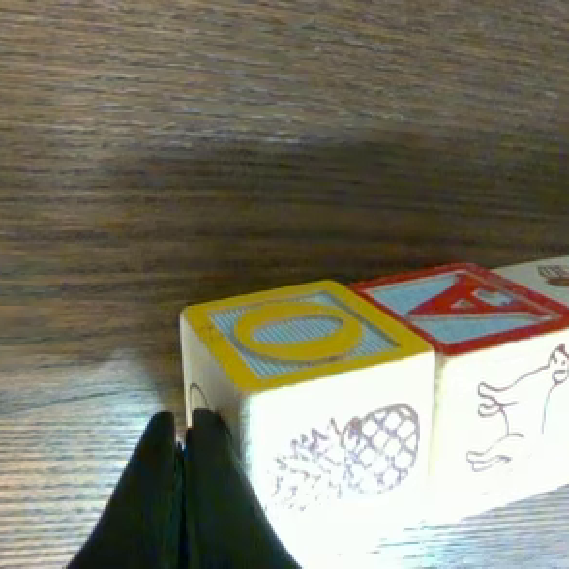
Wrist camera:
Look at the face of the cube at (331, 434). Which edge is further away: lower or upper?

Lower.

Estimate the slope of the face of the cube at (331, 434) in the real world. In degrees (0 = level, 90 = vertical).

2 deg.

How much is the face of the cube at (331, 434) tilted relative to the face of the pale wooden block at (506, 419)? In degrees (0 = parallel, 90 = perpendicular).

2 deg.

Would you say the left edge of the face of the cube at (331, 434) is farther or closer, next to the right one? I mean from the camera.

Closer.

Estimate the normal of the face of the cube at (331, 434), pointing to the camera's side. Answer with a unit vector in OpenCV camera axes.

[0.40, 0.33, -0.85]

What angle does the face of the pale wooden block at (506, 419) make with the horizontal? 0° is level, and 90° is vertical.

1 deg.

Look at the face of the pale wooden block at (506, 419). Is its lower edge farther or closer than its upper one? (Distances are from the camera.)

Farther.

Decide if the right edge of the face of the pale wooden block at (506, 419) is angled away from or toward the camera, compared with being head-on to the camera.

Away.

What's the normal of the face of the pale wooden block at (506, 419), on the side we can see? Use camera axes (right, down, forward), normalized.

[0.44, 0.32, -0.84]

